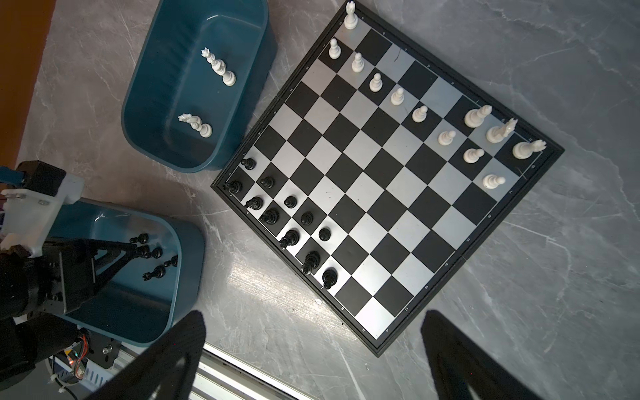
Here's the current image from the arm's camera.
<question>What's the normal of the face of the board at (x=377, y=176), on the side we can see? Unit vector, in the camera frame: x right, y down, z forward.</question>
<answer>(-0.15, 0.00, -0.99)</answer>
